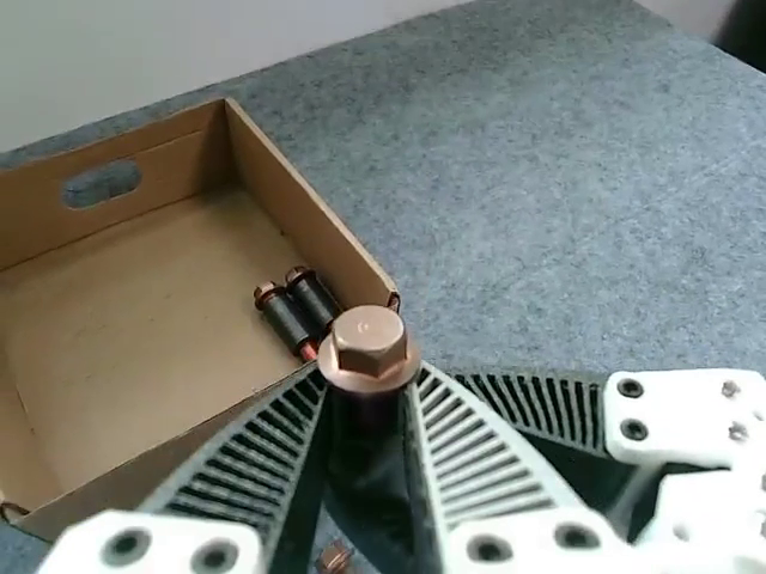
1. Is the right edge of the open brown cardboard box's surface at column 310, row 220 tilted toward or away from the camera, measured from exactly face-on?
Toward the camera
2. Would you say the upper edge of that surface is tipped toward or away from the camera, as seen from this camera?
Toward the camera
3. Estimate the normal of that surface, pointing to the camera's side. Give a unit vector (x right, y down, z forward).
x=-0.80, y=0.42, z=-0.43
